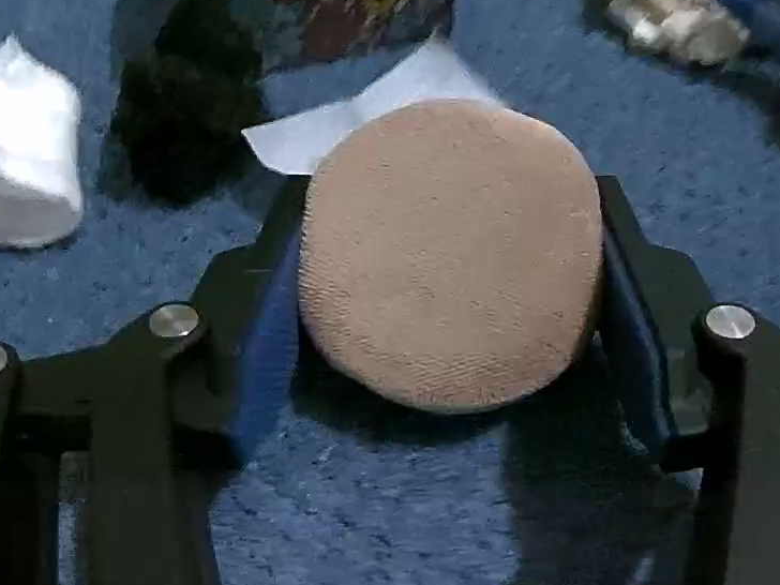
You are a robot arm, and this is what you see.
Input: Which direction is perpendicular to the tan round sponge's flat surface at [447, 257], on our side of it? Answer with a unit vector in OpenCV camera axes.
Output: x=-0.11, y=-0.14, z=-0.98
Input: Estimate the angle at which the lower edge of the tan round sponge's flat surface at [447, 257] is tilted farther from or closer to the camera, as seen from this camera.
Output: closer by 11°
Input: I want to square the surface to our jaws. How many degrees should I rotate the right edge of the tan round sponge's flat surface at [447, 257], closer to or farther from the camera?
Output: turn it farther from the camera by 3°
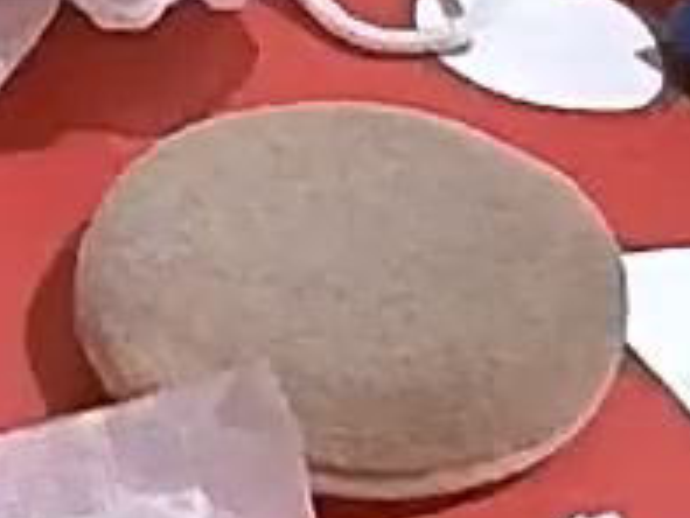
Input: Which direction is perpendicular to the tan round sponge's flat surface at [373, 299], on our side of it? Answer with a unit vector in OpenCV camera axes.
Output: x=0.18, y=-0.72, z=-0.67
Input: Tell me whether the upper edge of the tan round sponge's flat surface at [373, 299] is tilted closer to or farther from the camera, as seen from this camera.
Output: farther
